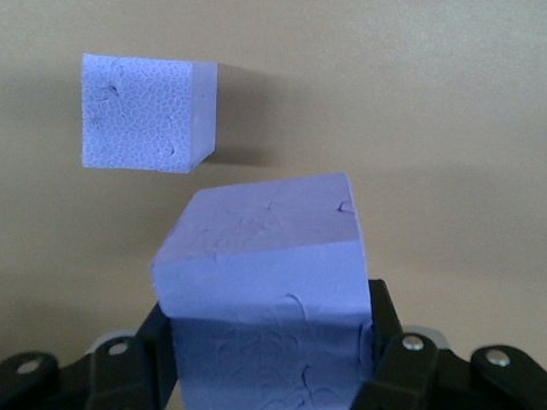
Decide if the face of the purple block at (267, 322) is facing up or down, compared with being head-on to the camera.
down

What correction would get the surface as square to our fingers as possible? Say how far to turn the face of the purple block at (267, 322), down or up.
turn it 4 degrees up

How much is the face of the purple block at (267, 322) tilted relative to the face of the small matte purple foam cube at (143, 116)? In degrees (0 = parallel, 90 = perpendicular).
2 degrees

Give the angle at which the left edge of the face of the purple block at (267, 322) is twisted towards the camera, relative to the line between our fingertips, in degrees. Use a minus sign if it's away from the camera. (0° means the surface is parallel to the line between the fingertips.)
-2

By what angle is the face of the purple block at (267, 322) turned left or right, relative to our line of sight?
7 degrees left

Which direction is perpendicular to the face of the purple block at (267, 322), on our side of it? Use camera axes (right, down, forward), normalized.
(-0.09, 0.33, -0.94)

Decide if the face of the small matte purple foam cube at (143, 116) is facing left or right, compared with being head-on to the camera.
left

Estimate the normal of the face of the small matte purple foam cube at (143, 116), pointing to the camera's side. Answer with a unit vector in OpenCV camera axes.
(-0.09, 0.30, -0.95)

